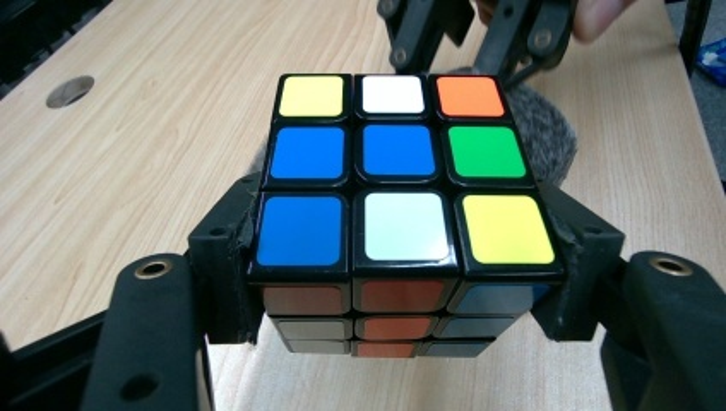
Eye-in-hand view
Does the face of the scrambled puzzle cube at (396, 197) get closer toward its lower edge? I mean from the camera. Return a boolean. True
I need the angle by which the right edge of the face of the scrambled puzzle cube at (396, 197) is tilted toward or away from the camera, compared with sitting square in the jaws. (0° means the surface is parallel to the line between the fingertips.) Toward the camera by 1 degree
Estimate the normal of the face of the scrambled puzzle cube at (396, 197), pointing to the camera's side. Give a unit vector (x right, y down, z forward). x=-0.01, y=-0.51, z=-0.86
